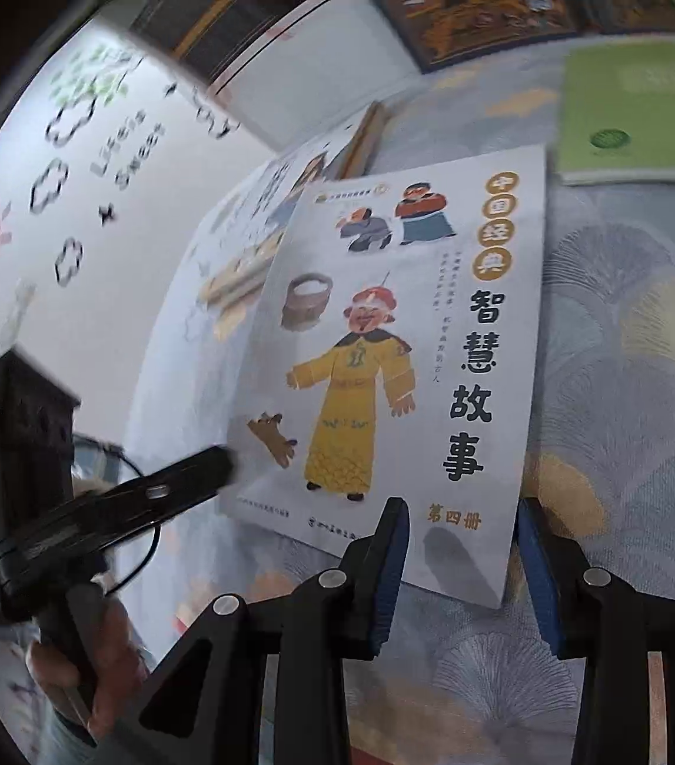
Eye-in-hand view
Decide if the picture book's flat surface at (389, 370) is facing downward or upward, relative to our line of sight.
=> upward
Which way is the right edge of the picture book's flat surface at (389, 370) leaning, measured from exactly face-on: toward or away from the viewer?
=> toward the viewer
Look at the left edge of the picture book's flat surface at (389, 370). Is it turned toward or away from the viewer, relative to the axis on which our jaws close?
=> away from the viewer
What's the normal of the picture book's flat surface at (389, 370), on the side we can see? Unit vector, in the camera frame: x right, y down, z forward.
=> (-0.66, -0.32, -0.68)
